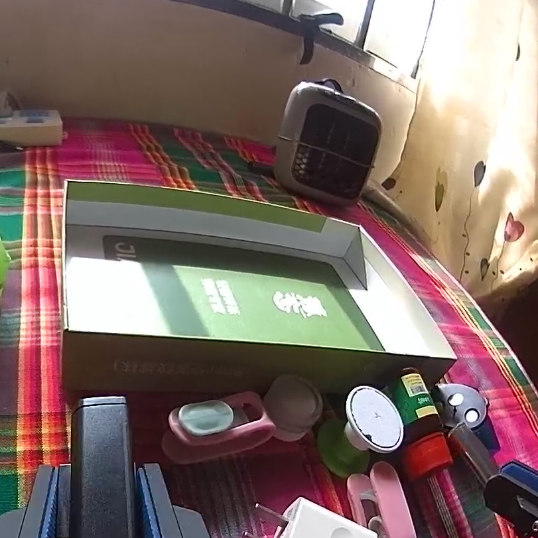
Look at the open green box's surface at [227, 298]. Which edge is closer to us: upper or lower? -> The lower edge.
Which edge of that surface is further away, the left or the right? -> The right edge.
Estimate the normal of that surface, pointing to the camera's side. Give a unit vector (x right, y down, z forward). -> x=0.37, y=-0.79, z=-0.48
